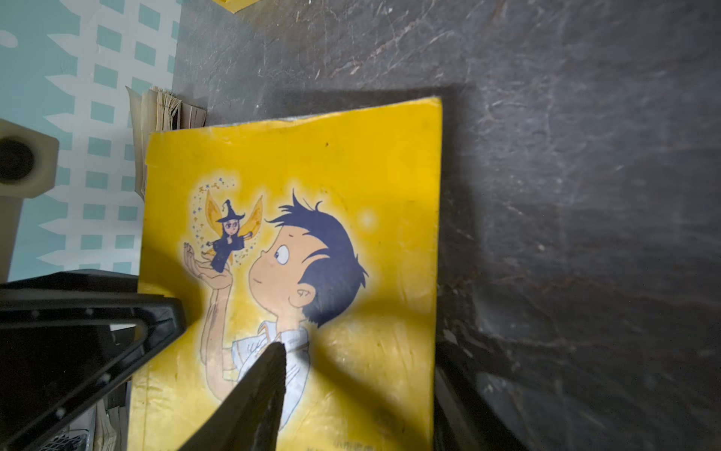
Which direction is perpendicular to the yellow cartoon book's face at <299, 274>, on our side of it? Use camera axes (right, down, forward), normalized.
x=-0.35, y=-0.03, z=-0.94
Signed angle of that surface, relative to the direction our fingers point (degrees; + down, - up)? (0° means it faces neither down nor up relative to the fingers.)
-31
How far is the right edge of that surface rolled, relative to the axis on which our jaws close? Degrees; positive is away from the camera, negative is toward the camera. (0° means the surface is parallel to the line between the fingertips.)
-22
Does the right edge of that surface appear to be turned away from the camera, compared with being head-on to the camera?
No.
